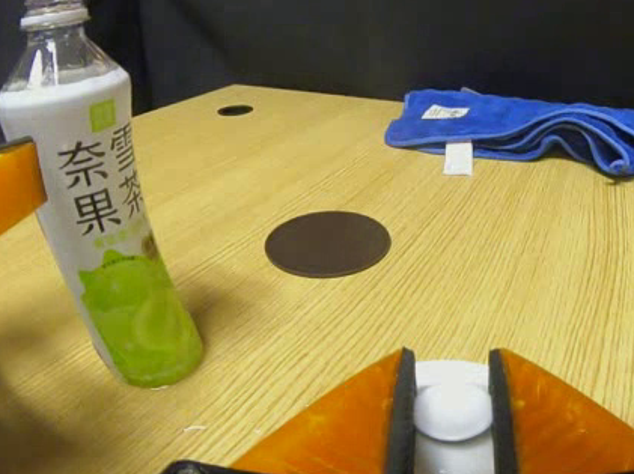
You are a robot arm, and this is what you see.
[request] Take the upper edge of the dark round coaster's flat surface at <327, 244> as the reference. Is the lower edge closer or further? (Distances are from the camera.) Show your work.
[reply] Normal (right, down, forward): [-0.11, -0.84, -0.53]
Result: closer
